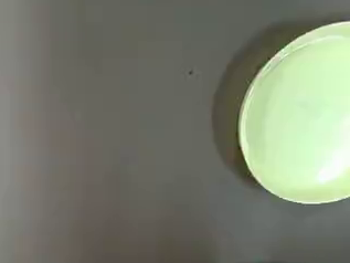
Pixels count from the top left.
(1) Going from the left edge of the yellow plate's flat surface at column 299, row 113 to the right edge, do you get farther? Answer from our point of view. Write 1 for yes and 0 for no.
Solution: 1
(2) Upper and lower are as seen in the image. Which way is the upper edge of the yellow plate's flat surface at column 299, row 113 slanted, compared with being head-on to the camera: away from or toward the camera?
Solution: Toward
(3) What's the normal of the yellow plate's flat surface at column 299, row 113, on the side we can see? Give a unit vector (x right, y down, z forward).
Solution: x=0.39, y=0.16, z=-0.91
